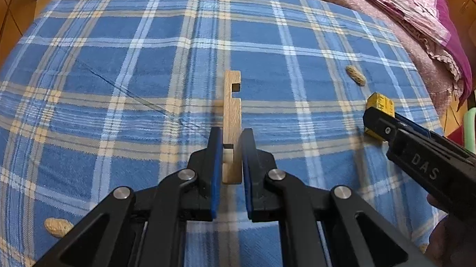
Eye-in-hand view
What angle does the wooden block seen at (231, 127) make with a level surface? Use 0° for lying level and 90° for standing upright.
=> 4 degrees
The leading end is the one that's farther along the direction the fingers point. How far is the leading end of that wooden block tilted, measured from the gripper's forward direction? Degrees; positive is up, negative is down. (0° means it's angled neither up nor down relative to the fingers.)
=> 42
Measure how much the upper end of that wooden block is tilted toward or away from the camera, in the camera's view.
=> 21 degrees away
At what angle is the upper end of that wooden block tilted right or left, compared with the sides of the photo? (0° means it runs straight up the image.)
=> 0 degrees
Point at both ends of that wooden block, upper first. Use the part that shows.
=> (231, 70) and (232, 184)
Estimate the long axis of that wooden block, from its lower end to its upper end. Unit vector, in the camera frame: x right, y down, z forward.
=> (-0.02, -0.95, 0.31)
